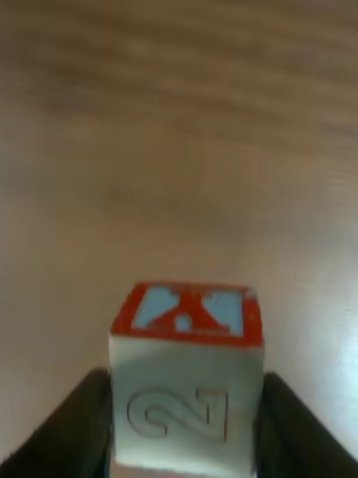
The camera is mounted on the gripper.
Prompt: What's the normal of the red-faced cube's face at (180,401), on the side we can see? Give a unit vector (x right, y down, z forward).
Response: (-0.13, 0.23, -0.97)

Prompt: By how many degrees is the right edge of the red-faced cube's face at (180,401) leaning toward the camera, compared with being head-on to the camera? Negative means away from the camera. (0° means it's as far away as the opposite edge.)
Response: 9

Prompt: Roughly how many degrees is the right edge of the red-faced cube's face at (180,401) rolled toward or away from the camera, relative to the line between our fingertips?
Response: 7 degrees toward

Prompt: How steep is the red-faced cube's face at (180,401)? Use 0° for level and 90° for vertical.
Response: 7 degrees

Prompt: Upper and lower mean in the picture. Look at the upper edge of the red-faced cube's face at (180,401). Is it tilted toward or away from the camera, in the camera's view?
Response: toward

